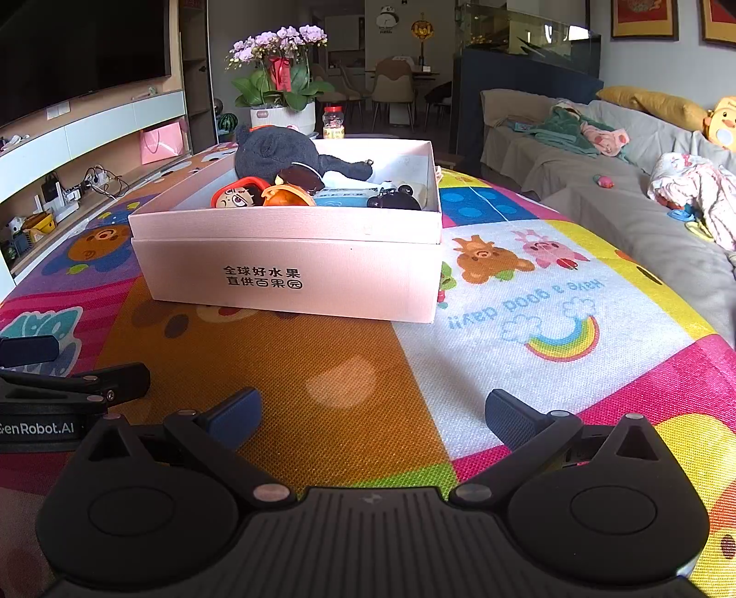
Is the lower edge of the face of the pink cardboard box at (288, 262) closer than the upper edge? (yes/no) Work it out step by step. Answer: Normal (right, down, forward): [-0.15, 0.58, -0.80]
Result: no
